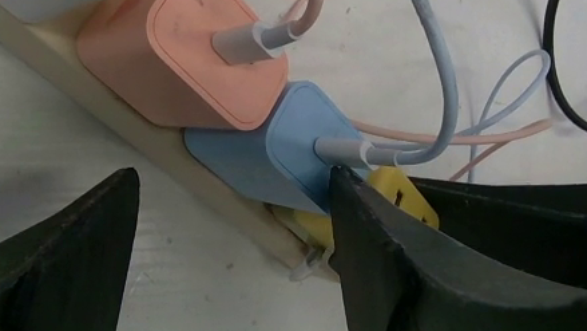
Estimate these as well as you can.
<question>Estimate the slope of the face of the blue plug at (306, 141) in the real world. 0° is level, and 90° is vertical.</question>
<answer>5 degrees</answer>
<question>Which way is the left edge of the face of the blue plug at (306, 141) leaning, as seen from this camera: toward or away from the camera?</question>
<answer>toward</answer>
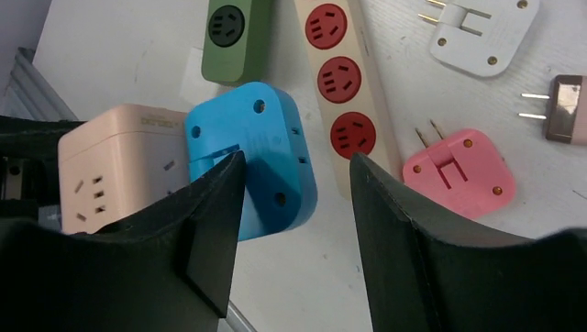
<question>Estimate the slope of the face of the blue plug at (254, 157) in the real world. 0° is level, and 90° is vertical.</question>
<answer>6 degrees</answer>
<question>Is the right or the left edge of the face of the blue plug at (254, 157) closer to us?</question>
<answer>right</answer>
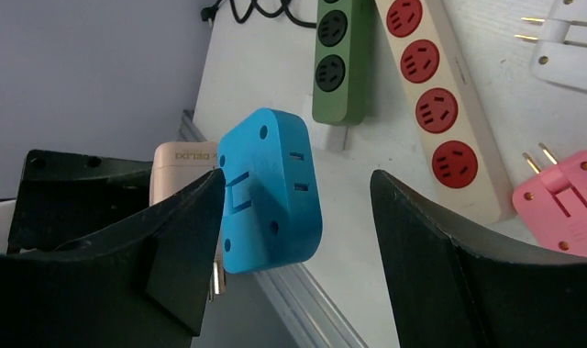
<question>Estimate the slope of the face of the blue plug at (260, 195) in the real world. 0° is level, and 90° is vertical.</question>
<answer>5 degrees</answer>
